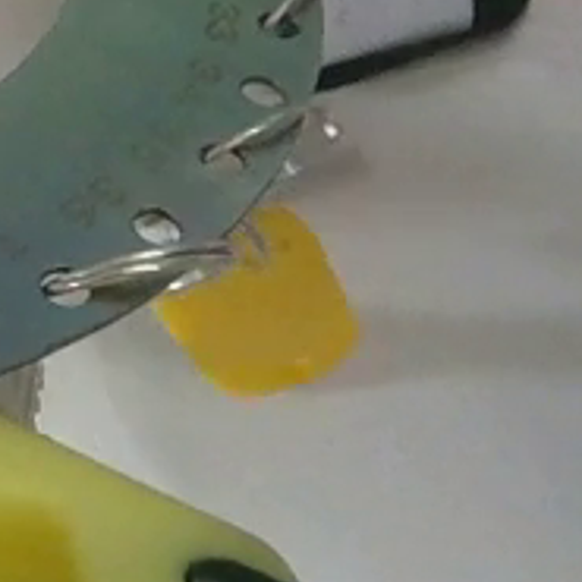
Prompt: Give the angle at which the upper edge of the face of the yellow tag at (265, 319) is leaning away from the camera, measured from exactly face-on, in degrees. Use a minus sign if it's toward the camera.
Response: -6

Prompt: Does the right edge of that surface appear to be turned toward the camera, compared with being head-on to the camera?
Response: No

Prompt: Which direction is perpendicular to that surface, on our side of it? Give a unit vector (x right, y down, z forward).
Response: (0.29, 0.08, -0.95)

